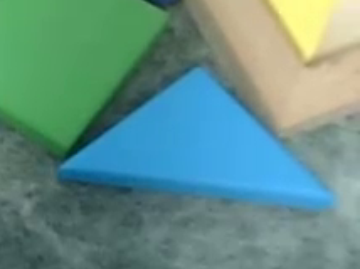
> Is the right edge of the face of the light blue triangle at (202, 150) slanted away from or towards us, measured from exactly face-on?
Away from us.
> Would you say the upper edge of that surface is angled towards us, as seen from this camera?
Nope.
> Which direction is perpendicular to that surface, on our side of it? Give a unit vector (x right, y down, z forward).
(0.27, -0.27, -0.93)
